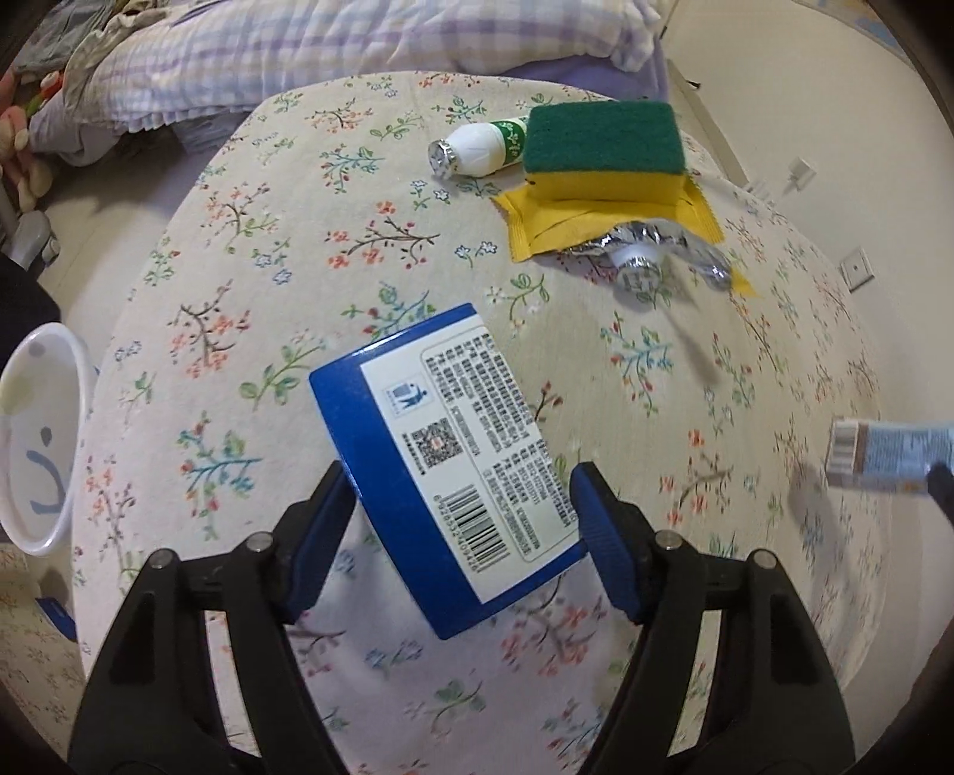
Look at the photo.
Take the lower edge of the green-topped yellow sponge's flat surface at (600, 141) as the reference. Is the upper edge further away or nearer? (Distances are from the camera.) Further away
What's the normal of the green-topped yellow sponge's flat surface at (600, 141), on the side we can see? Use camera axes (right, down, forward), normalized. (-0.37, -0.16, -0.91)
